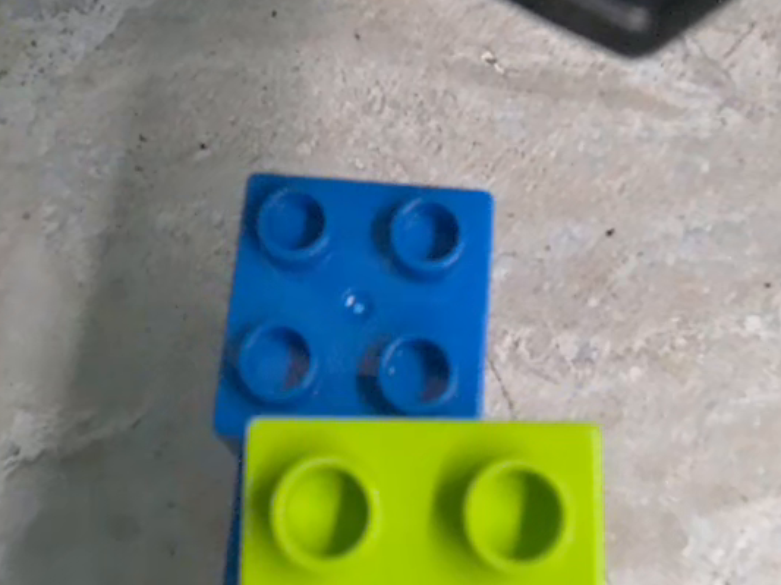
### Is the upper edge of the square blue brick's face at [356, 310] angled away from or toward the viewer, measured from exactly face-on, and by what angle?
away by 14°

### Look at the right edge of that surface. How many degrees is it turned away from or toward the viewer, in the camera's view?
toward by 2°

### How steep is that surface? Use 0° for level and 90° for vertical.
4°

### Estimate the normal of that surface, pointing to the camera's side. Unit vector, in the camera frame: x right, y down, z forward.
x=0.00, y=-0.25, z=-0.97

